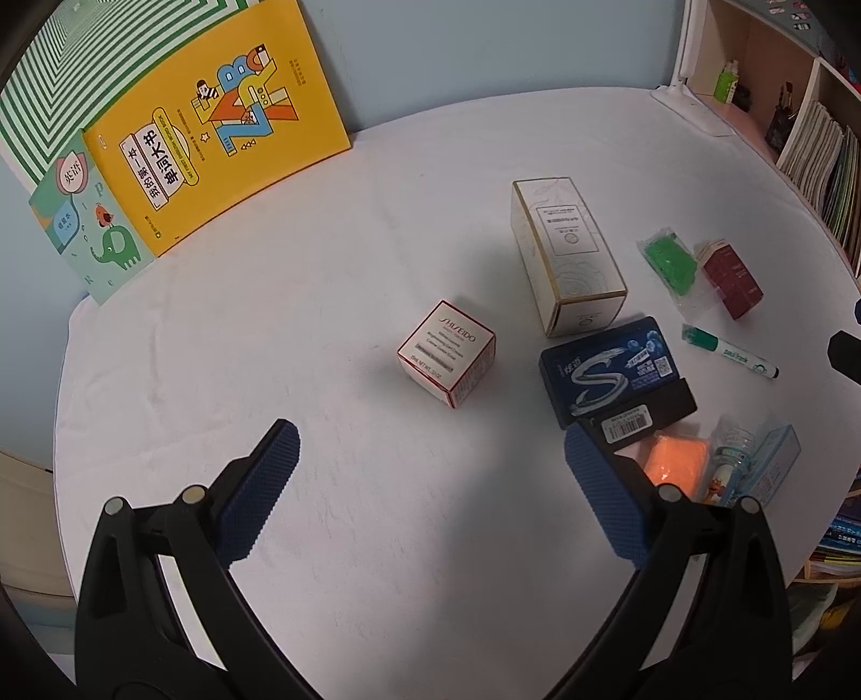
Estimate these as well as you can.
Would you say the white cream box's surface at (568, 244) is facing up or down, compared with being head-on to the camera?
Up.
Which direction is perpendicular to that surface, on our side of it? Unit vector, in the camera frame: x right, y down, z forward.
x=-0.16, y=-0.39, z=-0.91
